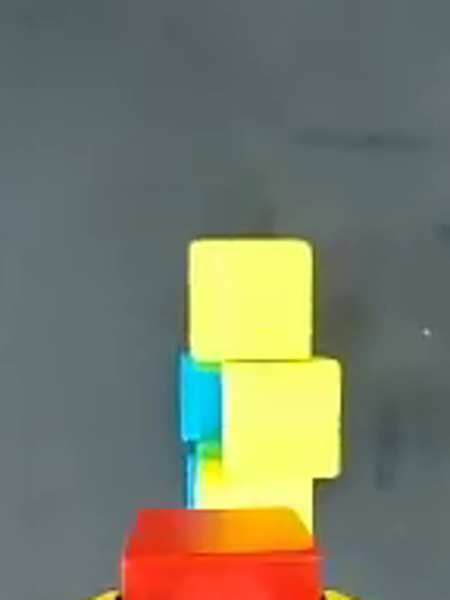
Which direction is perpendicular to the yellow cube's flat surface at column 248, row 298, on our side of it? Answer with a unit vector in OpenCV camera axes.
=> (-0.01, -0.04, -1.00)
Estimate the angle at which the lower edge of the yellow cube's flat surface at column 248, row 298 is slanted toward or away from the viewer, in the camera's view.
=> toward by 3°
